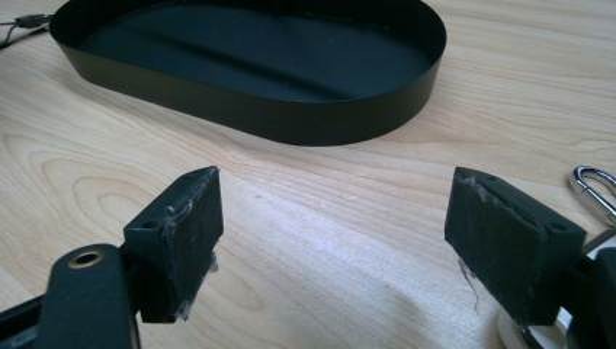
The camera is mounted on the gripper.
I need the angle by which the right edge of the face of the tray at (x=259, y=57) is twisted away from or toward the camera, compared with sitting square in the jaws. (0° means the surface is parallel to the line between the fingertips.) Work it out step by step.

Normal (right, down, forward): (-0.05, -0.64, -0.77)
Line between the fingertips: (1.00, 0.01, 0.01)
Result: 3° toward.

